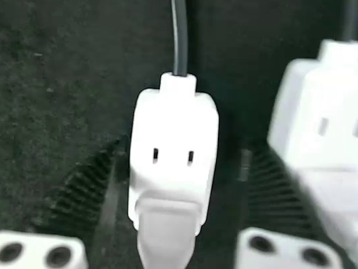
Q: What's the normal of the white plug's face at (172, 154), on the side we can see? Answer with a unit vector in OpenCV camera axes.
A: [-0.04, 0.33, -0.94]
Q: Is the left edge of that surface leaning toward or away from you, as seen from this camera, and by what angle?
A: 4° away.
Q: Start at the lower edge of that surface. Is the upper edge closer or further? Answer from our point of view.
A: Closer.
